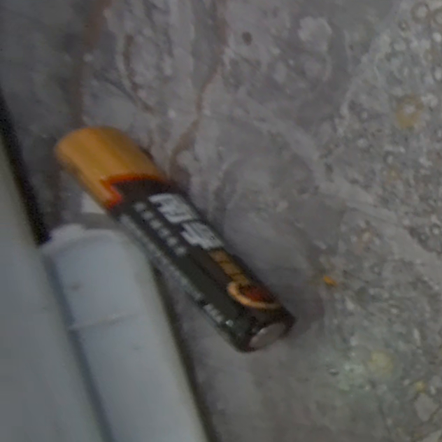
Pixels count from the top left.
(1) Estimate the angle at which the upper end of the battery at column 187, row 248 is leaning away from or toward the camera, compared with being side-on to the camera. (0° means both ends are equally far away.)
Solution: 30° away
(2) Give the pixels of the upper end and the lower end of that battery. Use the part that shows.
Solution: column 80, row 129 and column 271, row 343
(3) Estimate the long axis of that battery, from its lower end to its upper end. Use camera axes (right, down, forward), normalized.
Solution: [-0.49, -0.72, 0.49]
